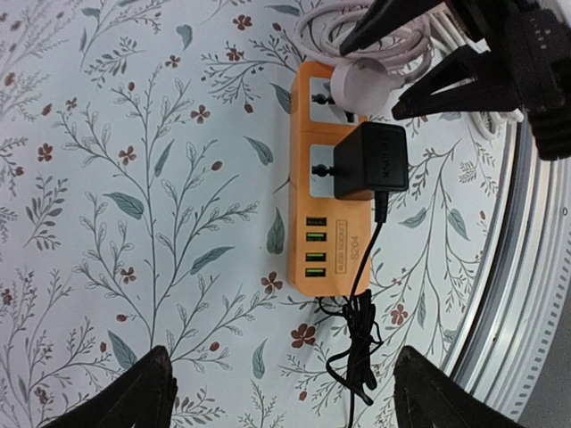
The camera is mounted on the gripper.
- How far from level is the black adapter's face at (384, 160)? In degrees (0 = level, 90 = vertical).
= 2°
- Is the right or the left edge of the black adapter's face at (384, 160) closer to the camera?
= the left edge
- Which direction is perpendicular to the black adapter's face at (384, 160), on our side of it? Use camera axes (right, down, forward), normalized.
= x=0.10, y=-0.07, z=-0.99
